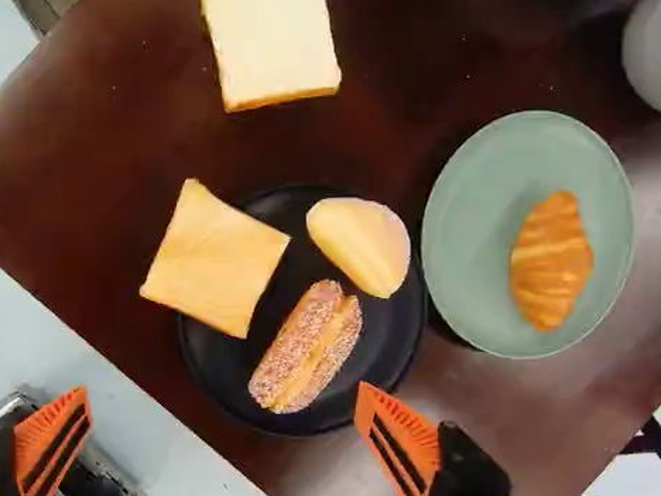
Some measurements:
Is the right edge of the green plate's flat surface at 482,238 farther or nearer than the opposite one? Farther.
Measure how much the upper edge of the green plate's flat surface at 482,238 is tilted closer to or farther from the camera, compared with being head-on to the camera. 5 degrees farther.
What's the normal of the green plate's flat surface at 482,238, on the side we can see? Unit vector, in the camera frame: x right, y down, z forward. (0.29, -0.08, -0.95)
